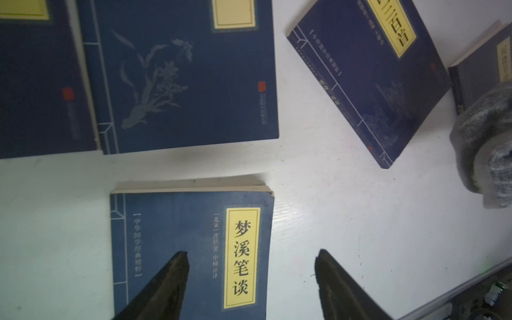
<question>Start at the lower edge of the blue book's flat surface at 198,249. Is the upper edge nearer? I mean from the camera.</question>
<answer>Yes</answer>
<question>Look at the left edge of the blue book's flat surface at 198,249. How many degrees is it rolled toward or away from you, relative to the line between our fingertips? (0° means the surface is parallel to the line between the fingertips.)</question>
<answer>Toward by 13°</answer>
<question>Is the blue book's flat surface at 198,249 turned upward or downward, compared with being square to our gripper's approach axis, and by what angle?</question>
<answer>Up by 17°</answer>
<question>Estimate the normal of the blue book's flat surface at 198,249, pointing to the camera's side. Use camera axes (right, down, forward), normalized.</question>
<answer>x=0.24, y=0.18, z=-0.95</answer>
